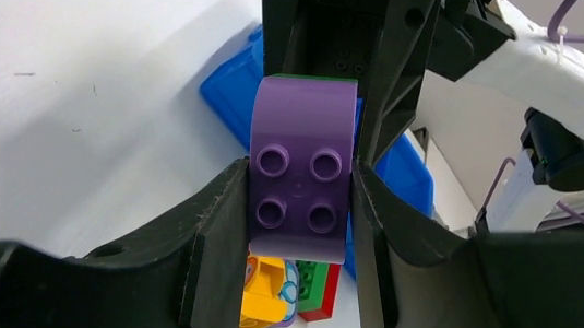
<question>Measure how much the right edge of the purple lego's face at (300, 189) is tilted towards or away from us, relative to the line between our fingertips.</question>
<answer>towards us by 4°</answer>
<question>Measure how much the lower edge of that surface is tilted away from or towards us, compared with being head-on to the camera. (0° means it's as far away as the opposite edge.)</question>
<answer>away from us by 15°</answer>
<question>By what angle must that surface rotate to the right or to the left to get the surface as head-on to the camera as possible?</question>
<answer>turn it to the right by 7°</answer>
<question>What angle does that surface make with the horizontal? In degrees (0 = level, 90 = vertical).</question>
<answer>66°</answer>
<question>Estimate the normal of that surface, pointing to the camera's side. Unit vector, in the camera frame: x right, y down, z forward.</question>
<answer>(-0.13, 0.19, -0.97)</answer>
